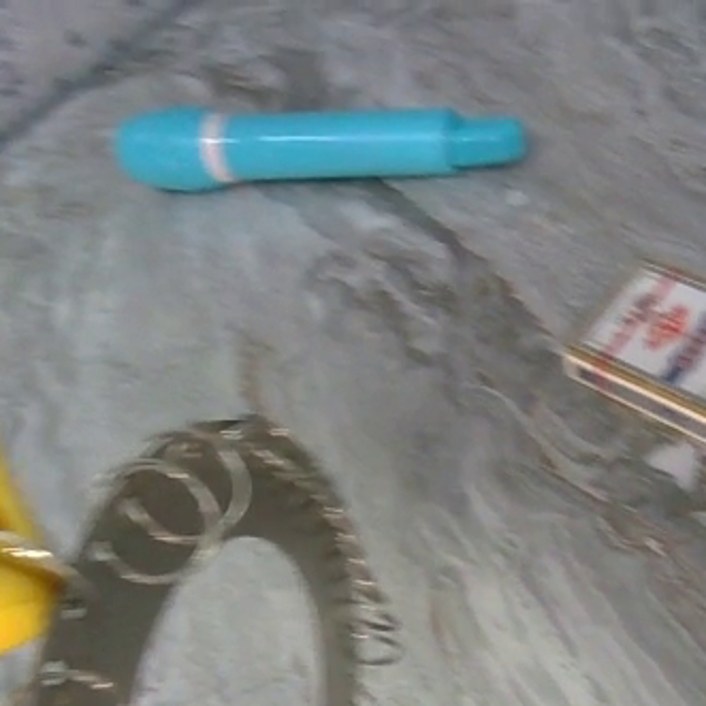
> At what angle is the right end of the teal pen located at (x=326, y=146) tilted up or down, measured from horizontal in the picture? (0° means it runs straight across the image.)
1 degree up
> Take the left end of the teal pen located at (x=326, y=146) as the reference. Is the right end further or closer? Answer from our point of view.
Closer
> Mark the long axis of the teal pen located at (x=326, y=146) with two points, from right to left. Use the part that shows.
(x=525, y=141) and (x=116, y=152)
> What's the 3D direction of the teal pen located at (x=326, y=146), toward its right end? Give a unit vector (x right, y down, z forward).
[0.92, 0.03, -0.39]
